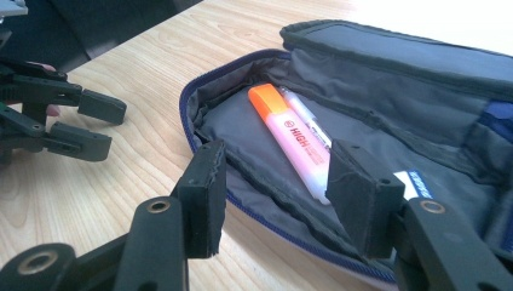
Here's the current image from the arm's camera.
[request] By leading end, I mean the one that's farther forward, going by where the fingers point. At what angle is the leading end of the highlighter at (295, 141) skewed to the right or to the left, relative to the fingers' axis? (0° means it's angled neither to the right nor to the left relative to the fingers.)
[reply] Left by 23°
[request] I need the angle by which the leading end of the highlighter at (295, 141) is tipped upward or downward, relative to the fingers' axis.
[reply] Up by 30°
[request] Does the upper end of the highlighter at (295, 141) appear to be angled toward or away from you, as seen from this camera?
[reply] Away
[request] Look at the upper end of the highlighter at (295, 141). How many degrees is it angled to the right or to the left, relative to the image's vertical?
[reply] Left by 33°
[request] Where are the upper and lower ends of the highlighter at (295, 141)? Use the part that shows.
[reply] (257, 83) and (334, 200)
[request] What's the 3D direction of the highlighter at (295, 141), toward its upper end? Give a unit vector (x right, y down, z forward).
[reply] x=-0.35, y=-0.69, z=0.64
